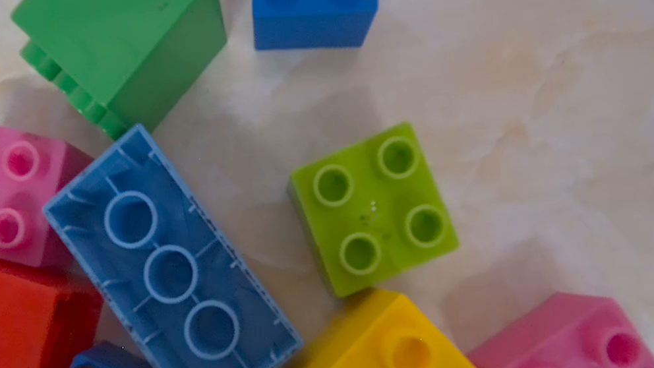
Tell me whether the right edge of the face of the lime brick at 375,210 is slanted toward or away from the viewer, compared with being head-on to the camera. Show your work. Normal (right, down, forward): (0.13, -0.13, -0.98)
Result: away from the viewer
